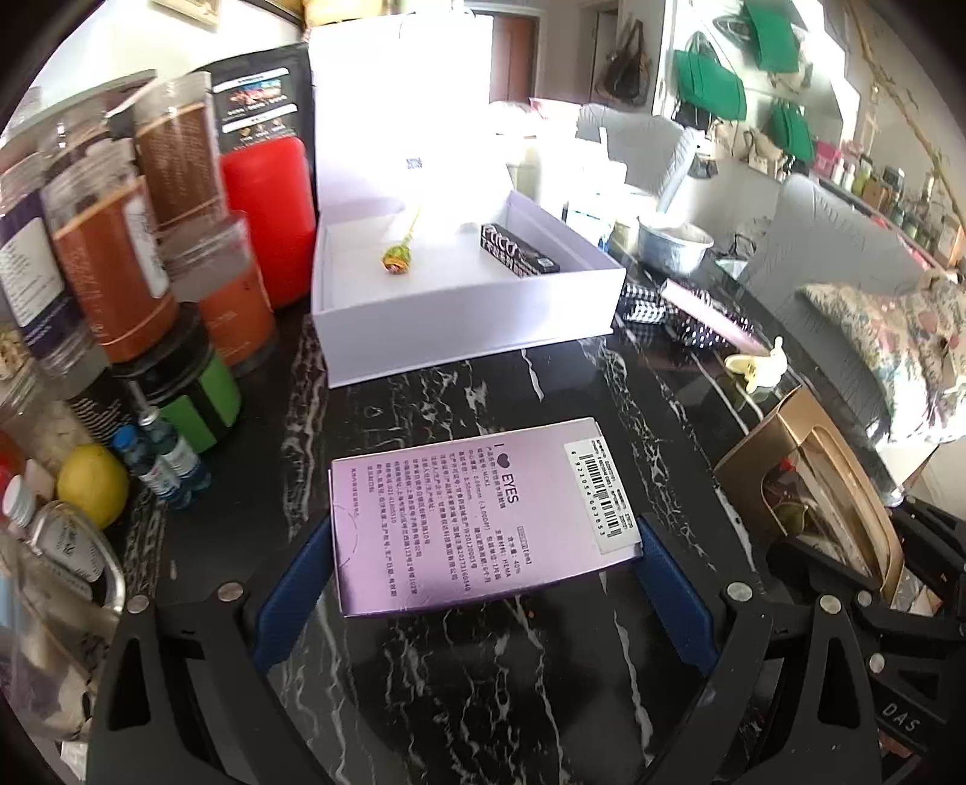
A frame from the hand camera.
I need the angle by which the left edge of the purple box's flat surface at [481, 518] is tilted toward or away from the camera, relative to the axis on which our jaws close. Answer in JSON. {"direction": "none", "degrees": 0}
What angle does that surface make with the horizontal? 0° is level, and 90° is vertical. 10°
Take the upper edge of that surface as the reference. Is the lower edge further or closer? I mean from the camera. closer
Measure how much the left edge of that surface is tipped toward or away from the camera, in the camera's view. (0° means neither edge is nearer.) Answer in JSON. {"direction": "toward", "degrees": 1}
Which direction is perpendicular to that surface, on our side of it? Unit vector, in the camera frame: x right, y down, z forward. (0.03, -0.56, -0.83)
